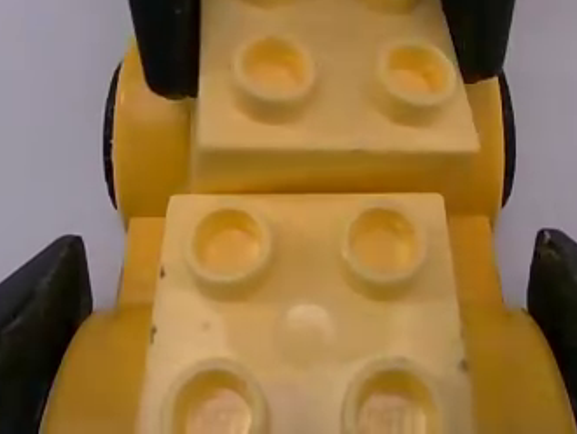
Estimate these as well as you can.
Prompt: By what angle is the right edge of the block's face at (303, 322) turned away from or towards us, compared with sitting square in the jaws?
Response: 1° towards us

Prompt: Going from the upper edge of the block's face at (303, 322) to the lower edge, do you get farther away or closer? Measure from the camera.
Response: closer

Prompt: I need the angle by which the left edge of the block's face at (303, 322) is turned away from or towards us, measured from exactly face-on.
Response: 2° away from us

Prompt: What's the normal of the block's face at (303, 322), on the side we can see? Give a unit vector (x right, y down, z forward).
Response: (-0.05, -0.42, -0.91)

